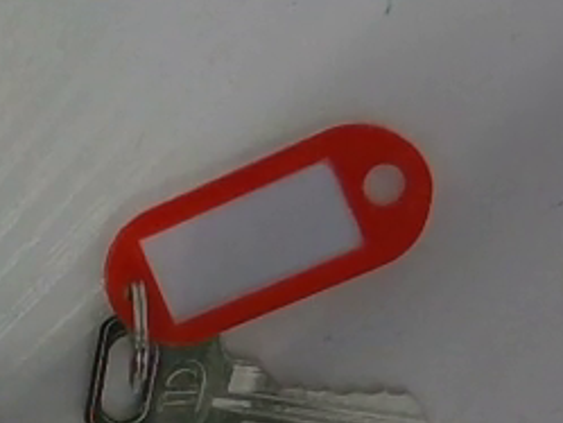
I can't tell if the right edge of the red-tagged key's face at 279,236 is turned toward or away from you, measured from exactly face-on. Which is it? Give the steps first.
Normal (right, down, forward): [0.23, 0.05, -0.97]
Result: Away.
